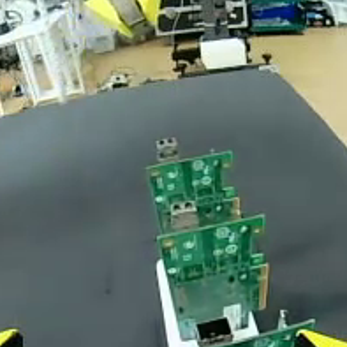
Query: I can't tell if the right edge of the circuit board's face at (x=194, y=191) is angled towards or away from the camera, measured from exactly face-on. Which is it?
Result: Away
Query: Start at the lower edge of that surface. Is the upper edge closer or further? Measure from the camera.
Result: Closer
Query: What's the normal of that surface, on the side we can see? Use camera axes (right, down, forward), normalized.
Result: [0.16, 0.55, -0.82]
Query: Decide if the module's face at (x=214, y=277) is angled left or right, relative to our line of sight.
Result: Right
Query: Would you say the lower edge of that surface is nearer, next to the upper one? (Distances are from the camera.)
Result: Nope
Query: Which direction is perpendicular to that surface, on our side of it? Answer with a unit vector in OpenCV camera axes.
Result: [0.14, 0.54, -0.83]
